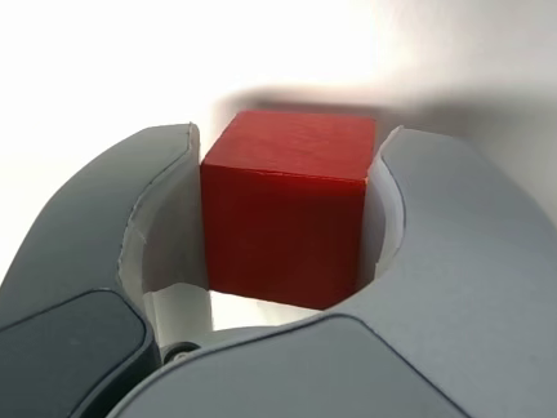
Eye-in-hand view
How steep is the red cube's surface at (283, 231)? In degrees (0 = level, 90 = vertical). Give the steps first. Normal (right, down, forward): (-0.17, 0.46, -0.87)
Up: (-0.21, 0.53, -0.82)
Result: 6 degrees
